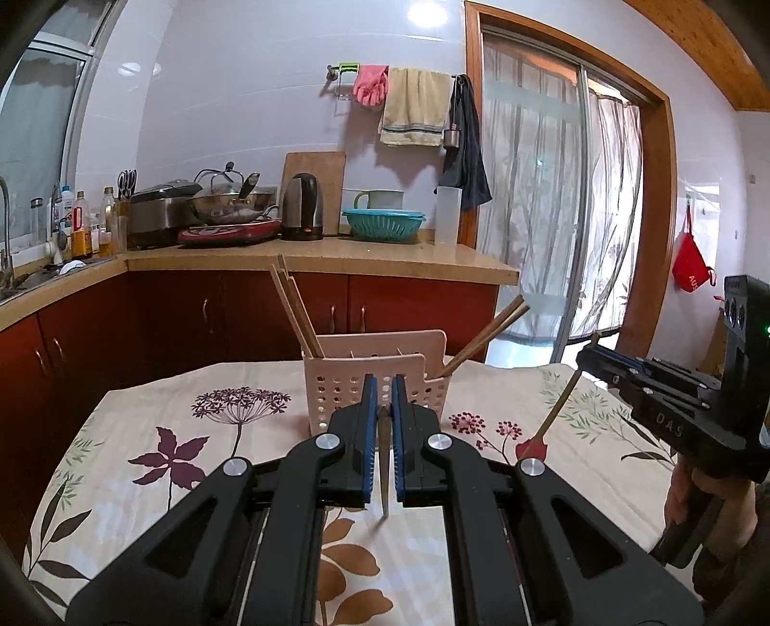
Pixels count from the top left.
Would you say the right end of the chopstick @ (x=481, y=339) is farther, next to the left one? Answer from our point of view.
no
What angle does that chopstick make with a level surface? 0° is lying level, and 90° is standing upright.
54 degrees
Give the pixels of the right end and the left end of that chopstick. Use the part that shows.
(x=525, y=299) and (x=436, y=378)
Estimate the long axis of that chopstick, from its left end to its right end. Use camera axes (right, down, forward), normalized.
x=0.60, y=-0.66, z=-0.46
